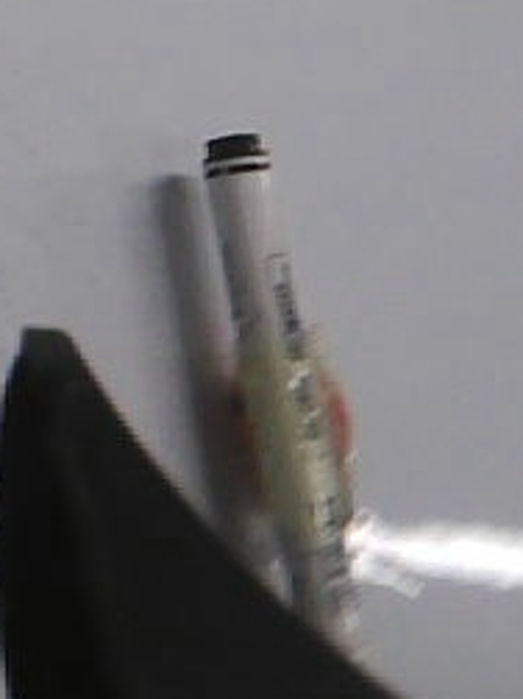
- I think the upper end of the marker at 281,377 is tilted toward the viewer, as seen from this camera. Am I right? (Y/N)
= Y
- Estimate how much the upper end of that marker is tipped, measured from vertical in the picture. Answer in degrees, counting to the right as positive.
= -12
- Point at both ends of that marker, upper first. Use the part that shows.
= 229,135 and 340,646
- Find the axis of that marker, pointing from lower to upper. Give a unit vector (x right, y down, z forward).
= (-0.19, -0.97, -0.16)
